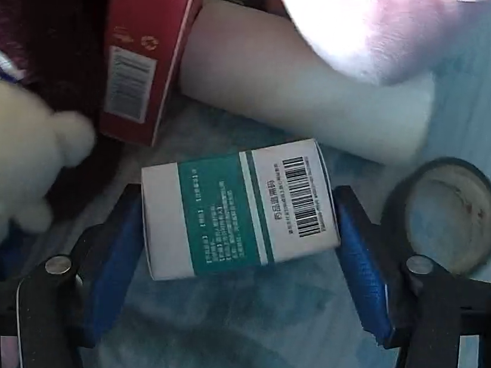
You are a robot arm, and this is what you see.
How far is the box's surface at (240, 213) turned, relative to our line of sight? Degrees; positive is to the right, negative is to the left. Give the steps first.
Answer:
Normal (right, down, forward): [-0.01, -0.23, -0.97]
Result: -1
